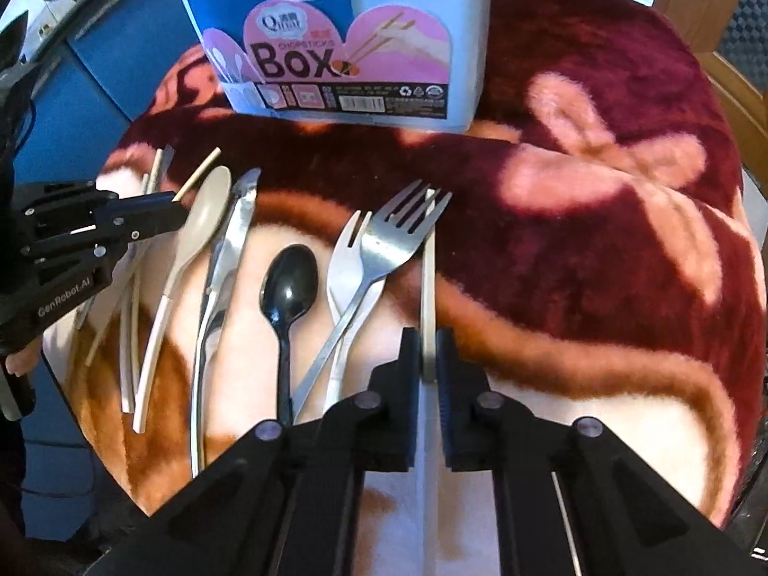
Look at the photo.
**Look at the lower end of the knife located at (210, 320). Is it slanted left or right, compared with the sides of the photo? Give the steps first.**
Ends: lower (195, 478); upper (257, 168)
Result: Left

